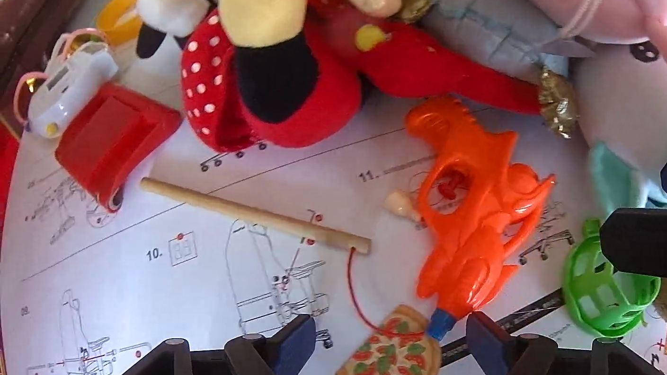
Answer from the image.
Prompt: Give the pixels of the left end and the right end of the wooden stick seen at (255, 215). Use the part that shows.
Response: (140, 182) and (371, 248)

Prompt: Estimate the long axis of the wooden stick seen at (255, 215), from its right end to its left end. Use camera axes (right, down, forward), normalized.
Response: x=-0.95, y=-0.25, z=0.21

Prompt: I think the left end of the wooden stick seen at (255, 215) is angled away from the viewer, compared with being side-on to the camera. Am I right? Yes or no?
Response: yes

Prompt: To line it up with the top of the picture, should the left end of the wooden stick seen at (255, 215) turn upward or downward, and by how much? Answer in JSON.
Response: {"turn": "down", "degrees": 16}

